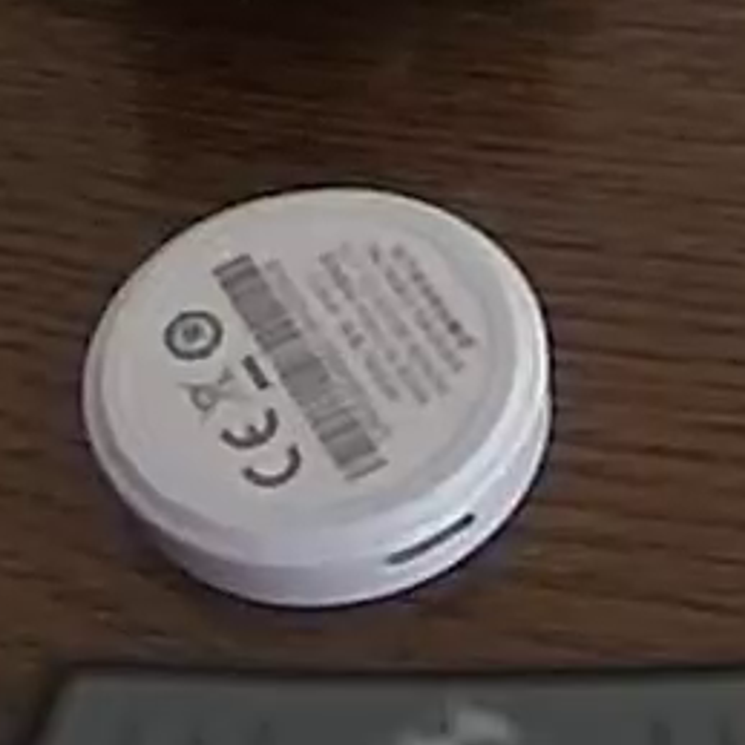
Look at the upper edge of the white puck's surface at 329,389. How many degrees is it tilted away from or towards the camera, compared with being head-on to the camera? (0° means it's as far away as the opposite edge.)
away by 34 degrees
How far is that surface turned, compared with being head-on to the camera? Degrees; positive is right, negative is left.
-11
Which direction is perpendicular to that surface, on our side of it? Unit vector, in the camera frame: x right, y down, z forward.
x=-0.14, y=-0.55, z=-0.82
